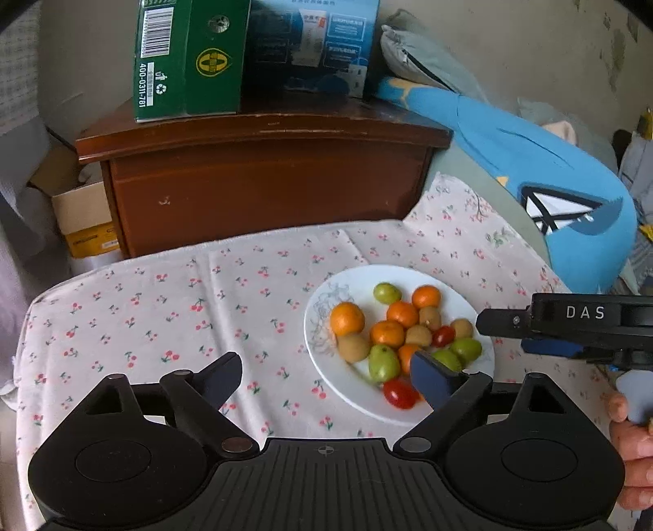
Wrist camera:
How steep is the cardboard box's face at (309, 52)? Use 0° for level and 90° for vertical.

88°

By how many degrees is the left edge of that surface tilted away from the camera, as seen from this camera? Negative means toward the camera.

6

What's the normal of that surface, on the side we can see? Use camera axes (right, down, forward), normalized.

[-0.05, 0.62, -0.78]

